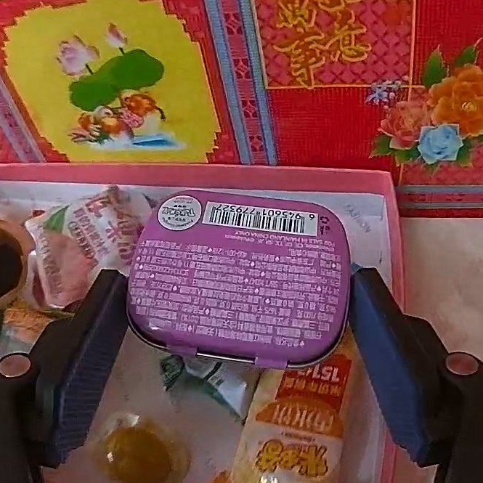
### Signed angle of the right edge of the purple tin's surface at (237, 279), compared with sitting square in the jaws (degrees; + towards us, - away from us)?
3

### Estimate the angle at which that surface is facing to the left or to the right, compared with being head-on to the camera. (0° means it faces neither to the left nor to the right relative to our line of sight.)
Left by 4°.

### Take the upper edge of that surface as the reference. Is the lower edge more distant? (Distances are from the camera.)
No.

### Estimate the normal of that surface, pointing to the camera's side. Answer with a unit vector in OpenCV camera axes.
(-0.05, -0.47, -0.88)

